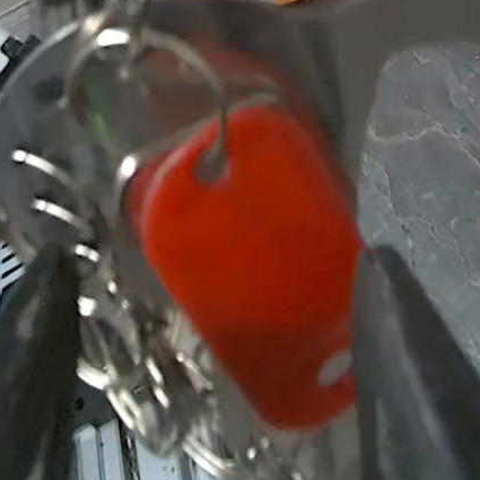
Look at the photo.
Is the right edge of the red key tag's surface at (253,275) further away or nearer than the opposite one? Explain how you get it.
Normal (right, down, forward): x=0.20, y=0.52, z=-0.83
Result: Further away
